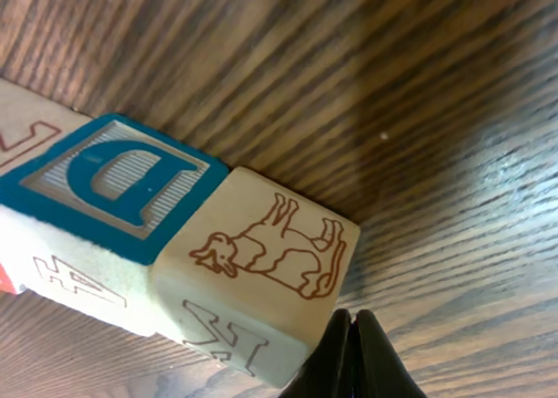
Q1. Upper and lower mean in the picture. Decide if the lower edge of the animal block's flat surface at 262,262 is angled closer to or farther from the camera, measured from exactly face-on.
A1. closer to the camera

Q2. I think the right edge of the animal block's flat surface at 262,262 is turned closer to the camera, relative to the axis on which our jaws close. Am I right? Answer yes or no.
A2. no

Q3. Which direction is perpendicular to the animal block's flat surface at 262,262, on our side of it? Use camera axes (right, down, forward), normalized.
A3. x=0.17, y=-0.56, z=-0.81

